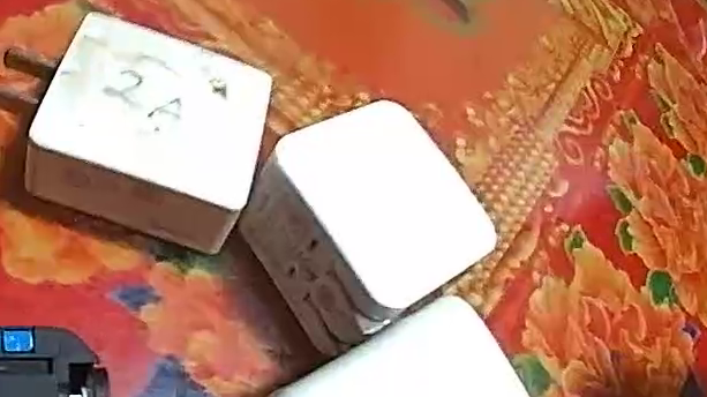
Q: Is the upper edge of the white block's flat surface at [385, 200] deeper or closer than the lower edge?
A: Deeper
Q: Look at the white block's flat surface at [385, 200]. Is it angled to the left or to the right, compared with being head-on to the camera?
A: To the right
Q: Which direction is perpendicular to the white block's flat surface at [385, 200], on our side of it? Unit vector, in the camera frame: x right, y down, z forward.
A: (0.45, -0.54, -0.72)
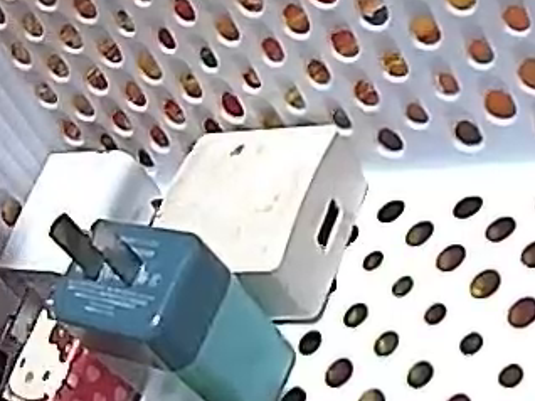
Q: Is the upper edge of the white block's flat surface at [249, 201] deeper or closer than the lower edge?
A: Deeper
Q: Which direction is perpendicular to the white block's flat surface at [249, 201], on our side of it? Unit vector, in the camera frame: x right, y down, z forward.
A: (-0.50, -0.61, -0.62)
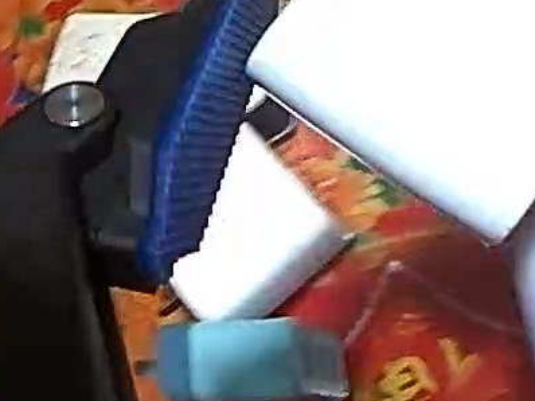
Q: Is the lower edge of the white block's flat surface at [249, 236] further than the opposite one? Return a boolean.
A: False
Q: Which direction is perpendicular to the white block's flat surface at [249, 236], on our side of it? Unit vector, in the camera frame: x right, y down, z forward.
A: (-0.40, -0.26, -0.88)
